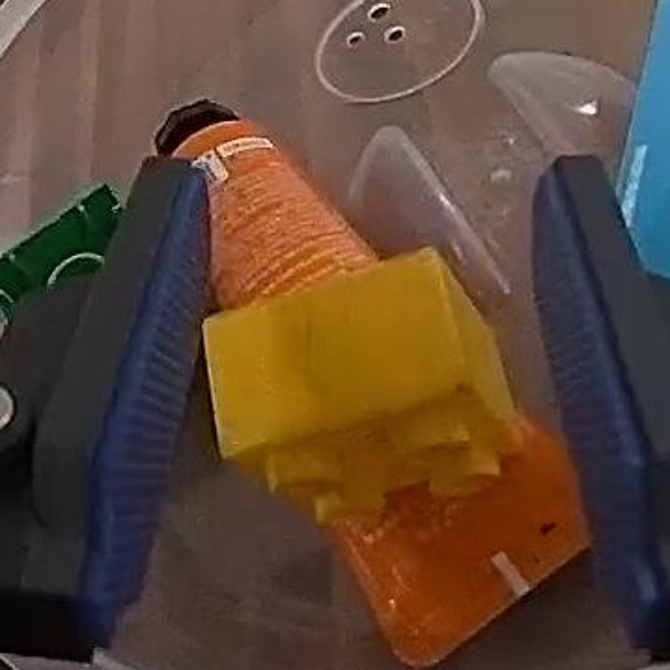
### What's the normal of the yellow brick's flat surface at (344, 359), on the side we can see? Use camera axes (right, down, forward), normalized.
[-0.15, -0.42, -0.90]

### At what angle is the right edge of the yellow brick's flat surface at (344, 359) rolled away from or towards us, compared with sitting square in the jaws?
8° towards us

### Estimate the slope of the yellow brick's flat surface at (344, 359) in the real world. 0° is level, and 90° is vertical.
16°

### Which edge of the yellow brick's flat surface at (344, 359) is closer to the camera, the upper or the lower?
the lower edge

